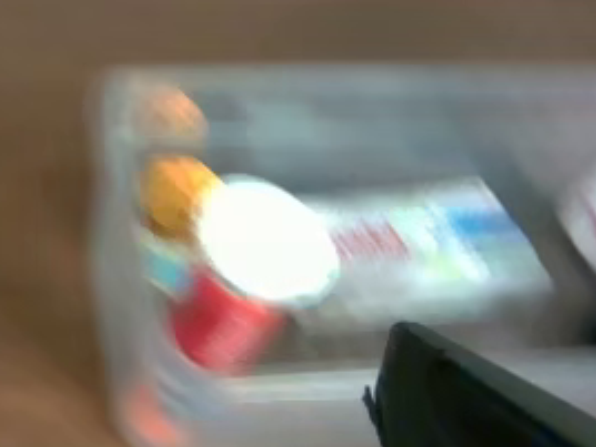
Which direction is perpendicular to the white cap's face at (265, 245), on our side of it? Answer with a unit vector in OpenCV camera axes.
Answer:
[0.36, -0.48, -0.80]
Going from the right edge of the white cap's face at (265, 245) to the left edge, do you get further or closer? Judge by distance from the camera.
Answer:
closer
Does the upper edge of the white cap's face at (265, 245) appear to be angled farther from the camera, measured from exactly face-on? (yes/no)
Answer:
yes
